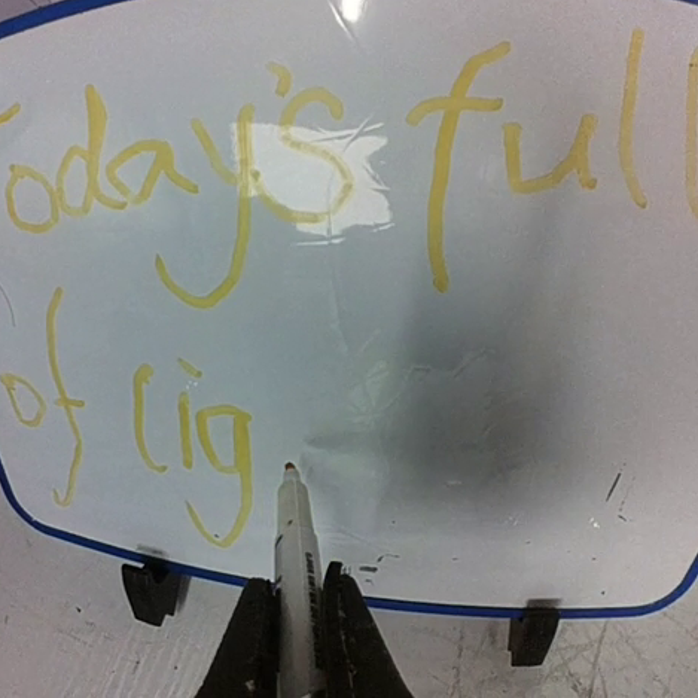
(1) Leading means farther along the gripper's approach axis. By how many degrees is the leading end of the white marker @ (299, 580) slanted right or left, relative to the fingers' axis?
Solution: left by 2°
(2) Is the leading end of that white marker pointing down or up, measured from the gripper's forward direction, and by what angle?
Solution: down by 14°
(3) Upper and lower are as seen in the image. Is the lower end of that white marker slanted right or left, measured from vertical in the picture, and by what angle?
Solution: right by 3°
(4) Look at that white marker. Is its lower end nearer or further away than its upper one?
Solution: nearer
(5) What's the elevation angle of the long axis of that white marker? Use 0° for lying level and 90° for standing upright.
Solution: 45°
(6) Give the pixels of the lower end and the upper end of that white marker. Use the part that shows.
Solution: (305, 697) and (292, 463)
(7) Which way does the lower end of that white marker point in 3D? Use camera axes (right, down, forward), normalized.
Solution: (0.13, 0.22, -0.97)
